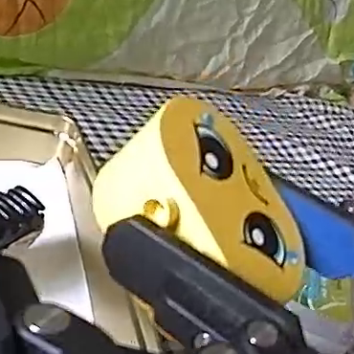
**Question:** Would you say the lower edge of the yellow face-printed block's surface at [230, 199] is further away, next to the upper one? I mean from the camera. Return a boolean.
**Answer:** False

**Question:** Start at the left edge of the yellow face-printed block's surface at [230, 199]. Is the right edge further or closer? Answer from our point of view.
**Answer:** Further.

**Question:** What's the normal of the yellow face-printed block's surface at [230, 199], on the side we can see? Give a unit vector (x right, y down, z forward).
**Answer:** [0.63, -0.50, -0.59]

